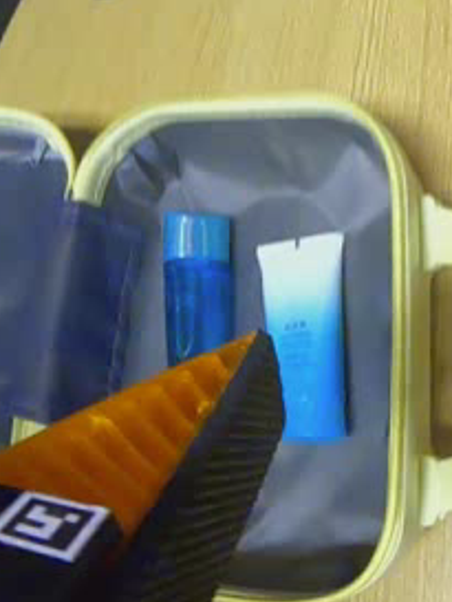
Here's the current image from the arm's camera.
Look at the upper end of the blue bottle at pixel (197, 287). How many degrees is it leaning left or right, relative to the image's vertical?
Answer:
Left by 1°.
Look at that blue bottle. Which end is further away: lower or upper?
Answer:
The upper end.
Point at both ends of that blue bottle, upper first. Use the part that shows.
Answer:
(197, 211) and (200, 363)
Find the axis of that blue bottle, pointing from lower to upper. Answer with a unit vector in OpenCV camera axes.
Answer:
(-0.02, -0.97, 0.25)
